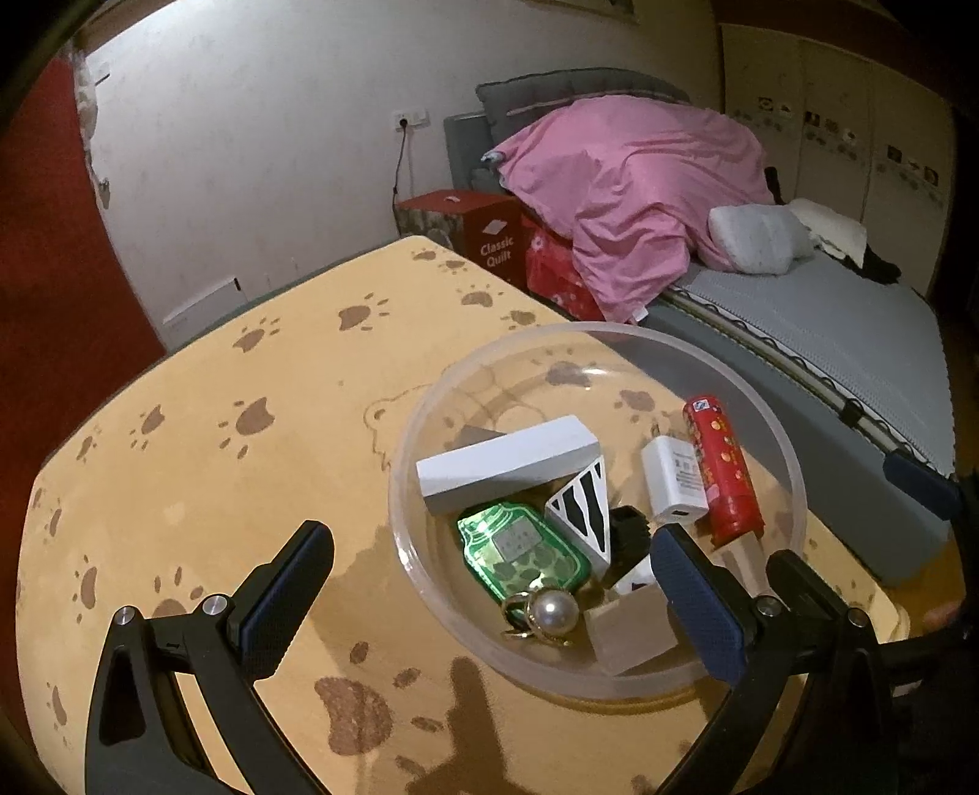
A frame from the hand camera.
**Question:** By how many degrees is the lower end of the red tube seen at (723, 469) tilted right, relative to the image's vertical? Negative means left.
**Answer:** 16

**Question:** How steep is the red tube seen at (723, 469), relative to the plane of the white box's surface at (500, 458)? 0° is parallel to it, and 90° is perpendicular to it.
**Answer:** 16°

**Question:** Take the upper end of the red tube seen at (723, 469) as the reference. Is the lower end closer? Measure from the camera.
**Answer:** yes

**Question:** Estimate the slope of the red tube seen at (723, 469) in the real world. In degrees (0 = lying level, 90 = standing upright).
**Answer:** 4°

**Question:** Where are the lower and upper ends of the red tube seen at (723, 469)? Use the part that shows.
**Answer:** (741, 543) and (700, 395)

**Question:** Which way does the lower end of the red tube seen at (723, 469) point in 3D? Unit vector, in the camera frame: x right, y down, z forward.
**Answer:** x=-0.06, y=0.76, z=-0.65

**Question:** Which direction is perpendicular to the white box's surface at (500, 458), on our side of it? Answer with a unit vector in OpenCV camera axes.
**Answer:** x=-0.15, y=-0.83, z=-0.54

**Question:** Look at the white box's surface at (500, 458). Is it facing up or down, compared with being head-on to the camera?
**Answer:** up

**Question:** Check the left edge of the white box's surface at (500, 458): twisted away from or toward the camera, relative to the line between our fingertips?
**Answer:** away from the camera

